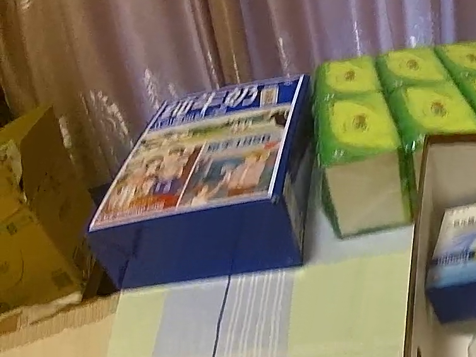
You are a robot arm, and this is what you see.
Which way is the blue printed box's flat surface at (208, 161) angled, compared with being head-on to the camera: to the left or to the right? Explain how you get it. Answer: Normal (right, down, forward): [-0.28, -0.80, -0.52]
Result: left
